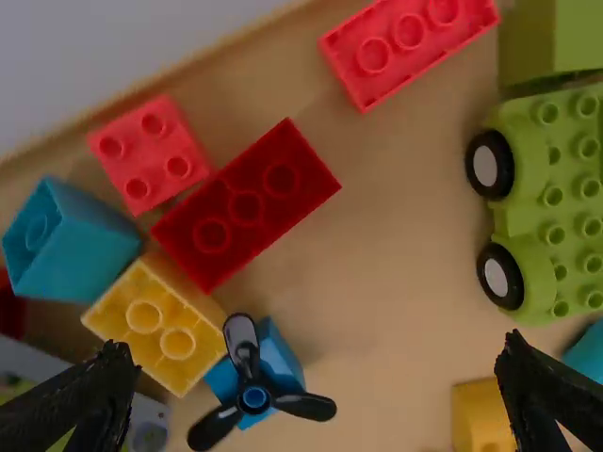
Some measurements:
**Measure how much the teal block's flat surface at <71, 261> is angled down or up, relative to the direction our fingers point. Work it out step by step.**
Normal (right, down, forward): x=0.54, y=0.59, z=-0.60
Fingers: x=0.02, y=-0.43, z=0.90
Result: down by 20°

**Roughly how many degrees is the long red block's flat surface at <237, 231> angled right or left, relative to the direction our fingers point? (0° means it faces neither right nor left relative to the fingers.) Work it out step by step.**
Normal (right, down, forward): x=0.05, y=0.15, z=-0.99
Fingers: x=0.02, y=-0.43, z=0.90
Result: right by 5°

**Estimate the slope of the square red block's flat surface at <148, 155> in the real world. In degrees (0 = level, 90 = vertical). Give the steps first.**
Normal (right, down, forward): x=0.07, y=0.17, z=-0.98
Up: x=0.08, y=0.17, z=-0.98
Result: 0°

